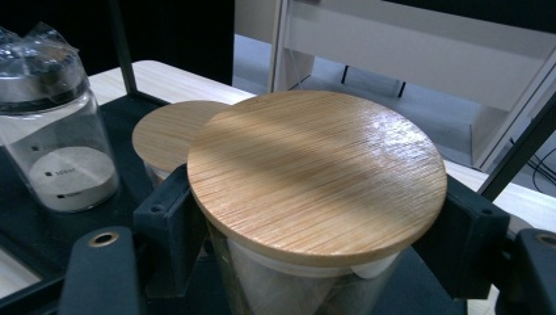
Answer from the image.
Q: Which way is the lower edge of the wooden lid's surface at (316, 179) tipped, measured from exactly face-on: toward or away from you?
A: toward me
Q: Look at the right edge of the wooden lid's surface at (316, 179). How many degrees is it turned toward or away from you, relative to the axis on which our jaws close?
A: away from me by 1°
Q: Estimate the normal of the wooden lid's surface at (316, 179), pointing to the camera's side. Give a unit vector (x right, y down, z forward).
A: [0.02, -0.75, -0.66]
